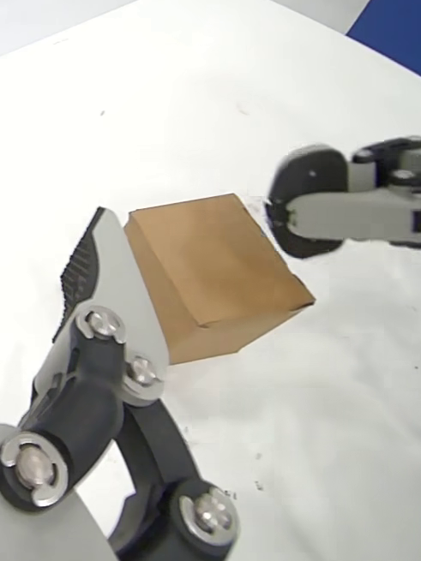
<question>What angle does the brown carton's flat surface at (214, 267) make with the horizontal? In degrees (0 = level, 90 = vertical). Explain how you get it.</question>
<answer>Normal (right, down, forward): x=0.45, y=-0.48, z=-0.75
Up: x=0.48, y=-0.49, z=-0.73
Result: 2 degrees.</answer>
